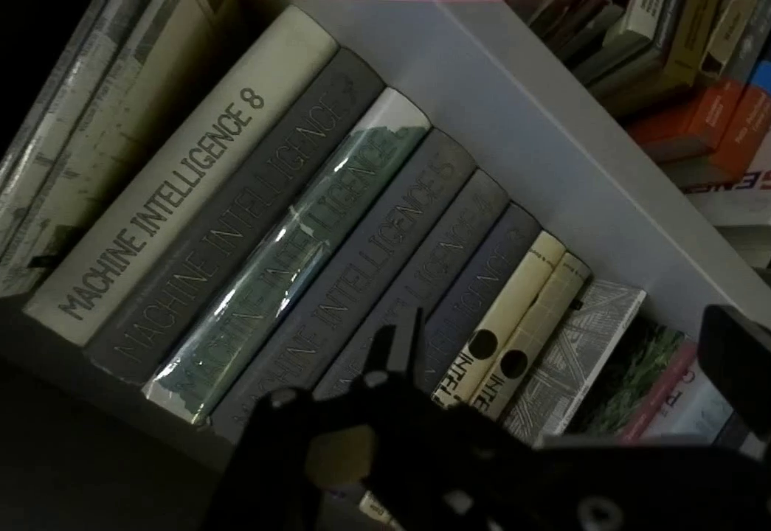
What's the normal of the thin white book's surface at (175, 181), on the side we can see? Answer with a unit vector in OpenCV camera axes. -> (0.09, 0.05, -0.99)
